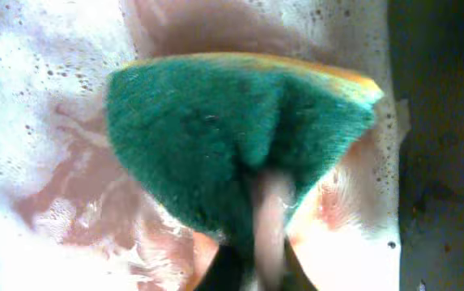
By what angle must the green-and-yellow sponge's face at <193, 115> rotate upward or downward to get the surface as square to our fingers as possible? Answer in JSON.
{"turn": "down", "degrees": 16}
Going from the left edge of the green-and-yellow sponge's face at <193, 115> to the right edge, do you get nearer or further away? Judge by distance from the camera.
nearer
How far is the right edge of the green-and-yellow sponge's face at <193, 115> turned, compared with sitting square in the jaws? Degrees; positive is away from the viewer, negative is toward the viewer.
-5
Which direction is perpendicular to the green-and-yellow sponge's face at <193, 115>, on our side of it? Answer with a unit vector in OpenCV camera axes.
[-0.19, 0.17, -0.97]
